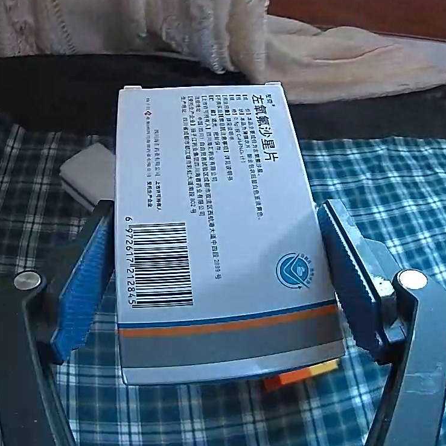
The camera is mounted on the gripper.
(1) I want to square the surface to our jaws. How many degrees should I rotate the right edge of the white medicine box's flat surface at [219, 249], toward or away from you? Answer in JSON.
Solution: {"turn": "toward", "degrees": 6}
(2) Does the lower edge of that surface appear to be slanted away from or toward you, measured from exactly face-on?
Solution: toward
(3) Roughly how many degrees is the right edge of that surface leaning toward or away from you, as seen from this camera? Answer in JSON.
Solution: {"direction": "away", "degrees": 7}
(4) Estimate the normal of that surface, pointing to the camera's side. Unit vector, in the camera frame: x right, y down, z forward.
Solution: [0.12, -0.30, -0.95]
